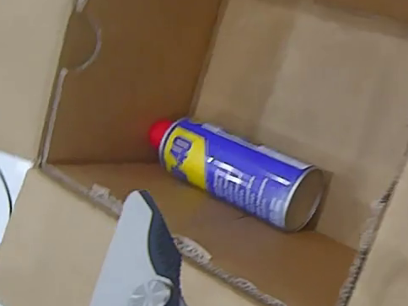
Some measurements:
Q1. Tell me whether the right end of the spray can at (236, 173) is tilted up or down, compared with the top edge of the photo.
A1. Down.

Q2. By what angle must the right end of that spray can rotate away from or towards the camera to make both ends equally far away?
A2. Turn it away from the camera by 35°.

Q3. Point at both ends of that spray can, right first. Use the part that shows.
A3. (316, 210) and (148, 132)

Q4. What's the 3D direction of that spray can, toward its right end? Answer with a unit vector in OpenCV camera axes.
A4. [0.70, 0.34, -0.62]

